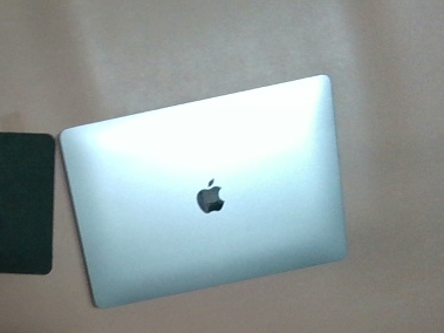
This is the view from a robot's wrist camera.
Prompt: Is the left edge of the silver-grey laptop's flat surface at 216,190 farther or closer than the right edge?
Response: Closer.

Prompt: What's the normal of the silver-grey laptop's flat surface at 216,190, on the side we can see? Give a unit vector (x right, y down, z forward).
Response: x=0.31, y=0.00, z=-0.95

